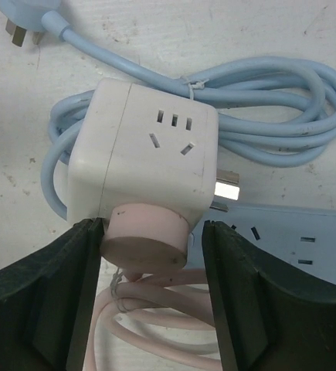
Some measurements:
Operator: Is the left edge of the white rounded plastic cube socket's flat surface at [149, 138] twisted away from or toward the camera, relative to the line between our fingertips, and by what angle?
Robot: toward the camera by 11 deg
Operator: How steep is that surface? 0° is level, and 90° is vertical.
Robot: 41 deg
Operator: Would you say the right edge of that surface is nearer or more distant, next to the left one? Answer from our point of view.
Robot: more distant
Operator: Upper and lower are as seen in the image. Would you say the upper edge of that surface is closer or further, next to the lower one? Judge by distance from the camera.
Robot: further
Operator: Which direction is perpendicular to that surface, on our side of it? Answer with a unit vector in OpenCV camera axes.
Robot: (0.22, -0.52, -0.82)
